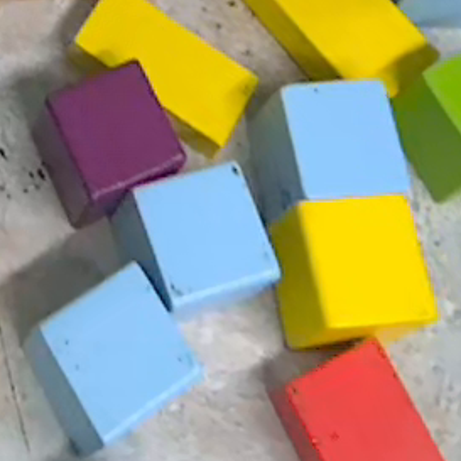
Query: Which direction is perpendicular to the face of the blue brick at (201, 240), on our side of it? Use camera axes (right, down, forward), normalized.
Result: x=0.29, y=-0.25, z=-0.93
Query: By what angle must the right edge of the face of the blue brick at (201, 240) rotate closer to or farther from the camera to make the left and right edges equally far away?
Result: Turn it 16 degrees closer to the camera
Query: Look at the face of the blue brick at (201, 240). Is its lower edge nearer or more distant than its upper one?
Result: Nearer
